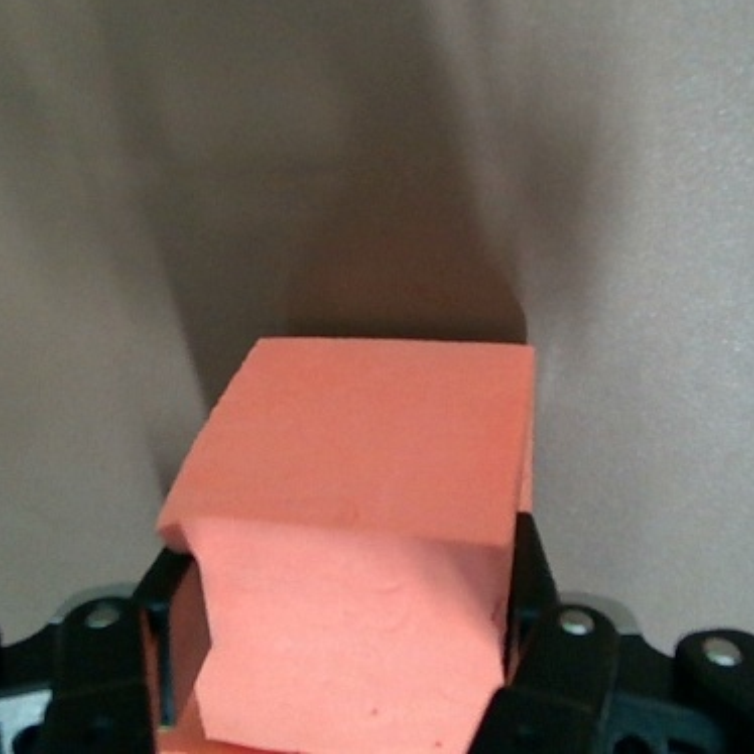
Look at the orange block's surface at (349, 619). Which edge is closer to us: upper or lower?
the upper edge
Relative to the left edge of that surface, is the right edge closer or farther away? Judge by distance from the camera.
closer
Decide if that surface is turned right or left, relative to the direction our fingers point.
left
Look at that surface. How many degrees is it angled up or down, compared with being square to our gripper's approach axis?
down by 20°
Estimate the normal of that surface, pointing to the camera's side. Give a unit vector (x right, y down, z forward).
x=-0.21, y=0.53, z=-0.82
